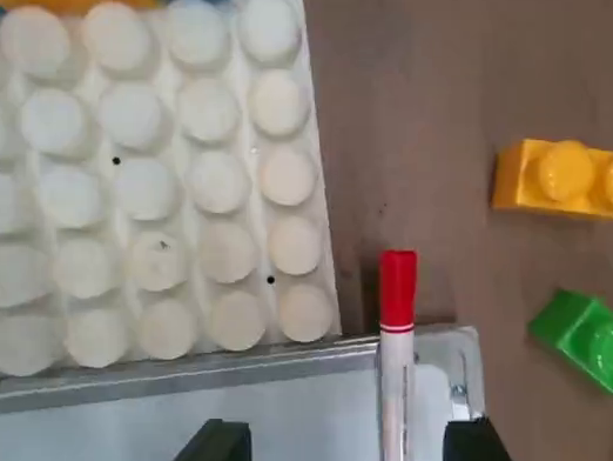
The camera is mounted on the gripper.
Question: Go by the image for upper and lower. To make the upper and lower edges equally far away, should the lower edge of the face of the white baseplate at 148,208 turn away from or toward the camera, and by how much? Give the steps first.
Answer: Normal (right, down, forward): x=-0.07, y=0.01, z=-1.00
Result: turn it away from the camera by 2°

